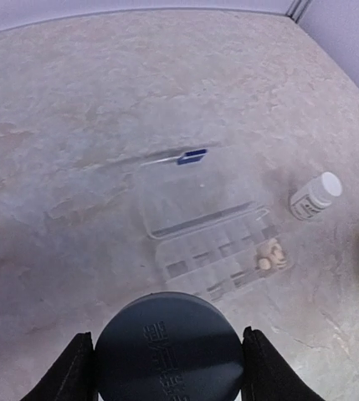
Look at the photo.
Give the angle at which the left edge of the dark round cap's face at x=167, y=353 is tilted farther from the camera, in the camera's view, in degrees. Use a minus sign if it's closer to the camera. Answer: 2
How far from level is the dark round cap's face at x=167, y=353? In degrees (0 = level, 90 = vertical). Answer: 15°
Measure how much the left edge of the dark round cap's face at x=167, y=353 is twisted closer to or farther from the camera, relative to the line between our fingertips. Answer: 1° farther
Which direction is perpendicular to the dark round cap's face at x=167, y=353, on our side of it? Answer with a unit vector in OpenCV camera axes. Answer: (0.01, -0.43, -0.90)
